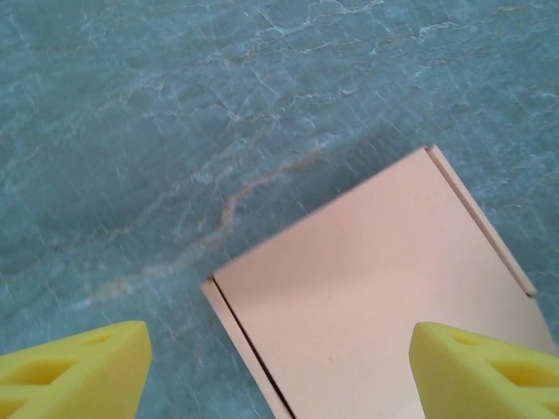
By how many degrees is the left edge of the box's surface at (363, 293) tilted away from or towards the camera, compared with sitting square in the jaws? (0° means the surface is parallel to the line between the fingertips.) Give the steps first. Normal (right, down, forward): x=0.19, y=-0.23, z=-0.96
Line between the fingertips: x=1.00, y=-0.02, z=-0.01
Result: Towards the camera by 12°
